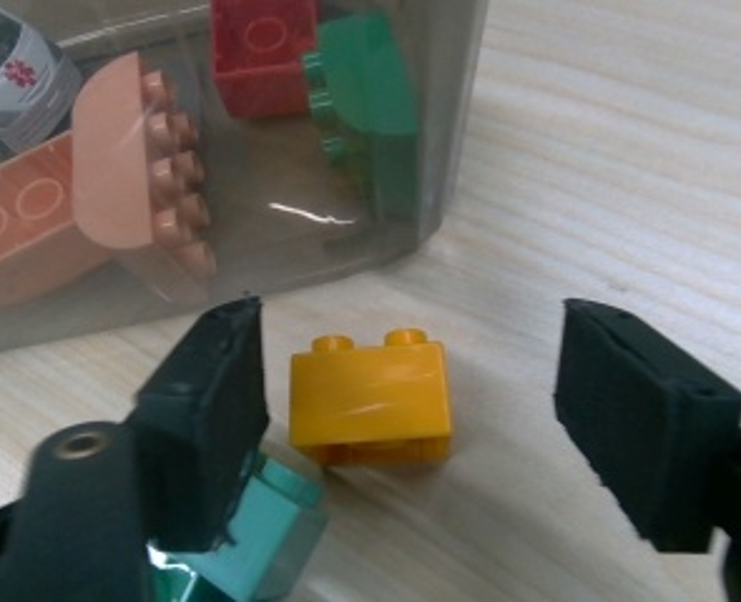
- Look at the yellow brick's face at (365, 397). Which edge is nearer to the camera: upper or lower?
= Lower
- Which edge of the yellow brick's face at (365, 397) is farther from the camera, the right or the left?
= Left
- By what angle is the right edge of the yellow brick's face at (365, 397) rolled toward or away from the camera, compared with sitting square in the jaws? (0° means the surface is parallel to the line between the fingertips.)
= 9 degrees toward
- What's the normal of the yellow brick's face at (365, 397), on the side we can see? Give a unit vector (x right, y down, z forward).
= (-0.14, -0.37, -0.92)
